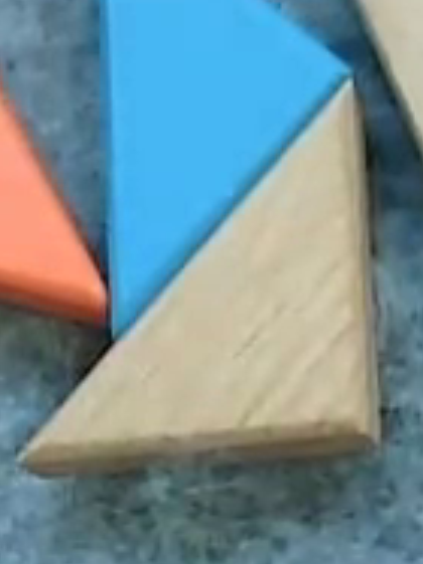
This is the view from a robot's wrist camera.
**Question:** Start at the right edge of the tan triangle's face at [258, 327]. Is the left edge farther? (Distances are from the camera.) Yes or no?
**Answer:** yes

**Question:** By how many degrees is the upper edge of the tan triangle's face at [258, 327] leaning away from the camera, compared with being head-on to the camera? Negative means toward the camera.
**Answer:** 21

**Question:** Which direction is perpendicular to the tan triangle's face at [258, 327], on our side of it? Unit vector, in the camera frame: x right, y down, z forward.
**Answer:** [-0.27, -0.38, -0.89]

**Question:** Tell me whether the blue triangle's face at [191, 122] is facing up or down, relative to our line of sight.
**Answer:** up

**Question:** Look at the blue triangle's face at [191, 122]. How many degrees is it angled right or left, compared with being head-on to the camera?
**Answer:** 16 degrees left

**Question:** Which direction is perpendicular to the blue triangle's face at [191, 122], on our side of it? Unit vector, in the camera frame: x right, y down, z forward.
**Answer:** [-0.24, -0.33, -0.91]

